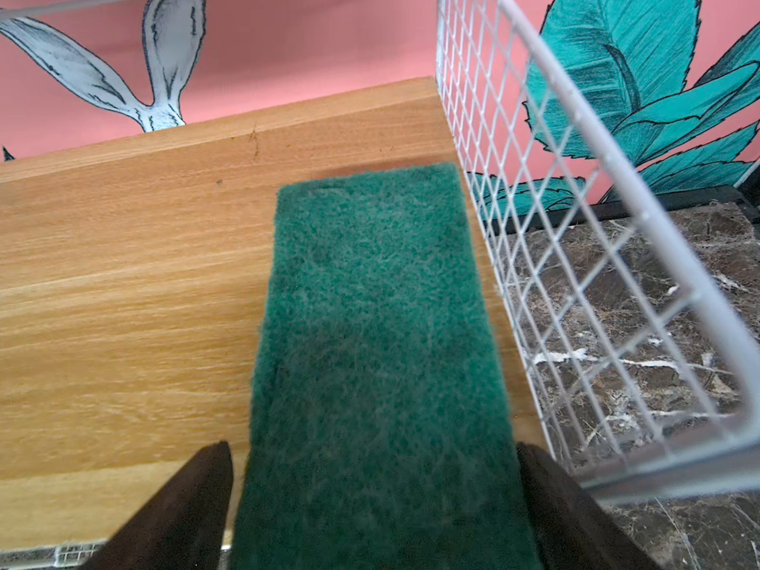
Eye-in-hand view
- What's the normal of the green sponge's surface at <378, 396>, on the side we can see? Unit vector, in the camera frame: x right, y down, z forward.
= x=-0.13, y=-0.52, z=-0.84
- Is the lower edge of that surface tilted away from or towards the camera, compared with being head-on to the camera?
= Towards.
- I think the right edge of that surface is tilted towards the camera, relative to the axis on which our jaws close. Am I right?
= Yes.
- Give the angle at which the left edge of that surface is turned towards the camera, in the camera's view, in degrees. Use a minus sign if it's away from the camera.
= -8
